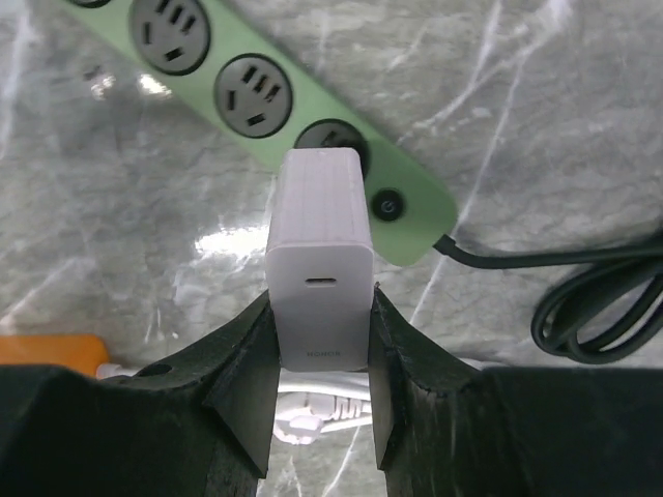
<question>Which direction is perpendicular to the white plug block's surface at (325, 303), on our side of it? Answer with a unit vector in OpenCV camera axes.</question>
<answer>(-0.03, 0.62, -0.79)</answer>
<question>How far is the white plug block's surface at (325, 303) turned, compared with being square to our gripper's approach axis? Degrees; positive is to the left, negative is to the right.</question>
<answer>0</answer>
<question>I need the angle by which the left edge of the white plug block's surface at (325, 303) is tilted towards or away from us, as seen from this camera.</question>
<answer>away from us by 3°</answer>
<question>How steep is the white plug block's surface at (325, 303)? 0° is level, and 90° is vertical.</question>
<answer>17°</answer>
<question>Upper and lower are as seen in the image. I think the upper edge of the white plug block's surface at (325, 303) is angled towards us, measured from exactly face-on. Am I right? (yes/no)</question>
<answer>yes</answer>
